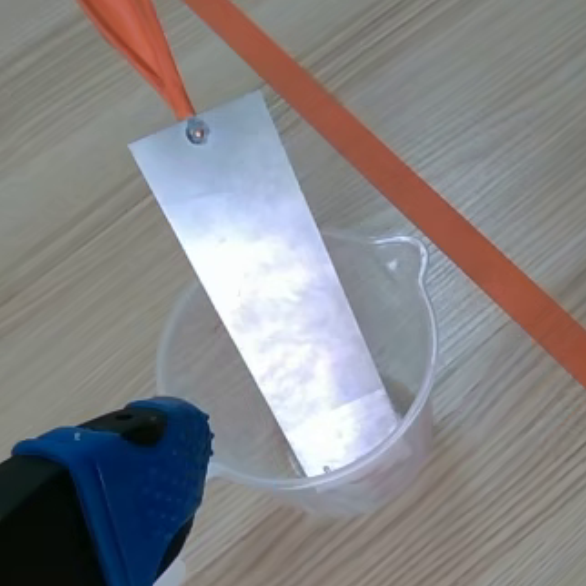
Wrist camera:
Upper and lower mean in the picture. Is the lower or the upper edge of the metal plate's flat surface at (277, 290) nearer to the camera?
the upper edge

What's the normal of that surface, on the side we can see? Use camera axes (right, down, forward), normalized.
[0.05, 0.35, -0.93]

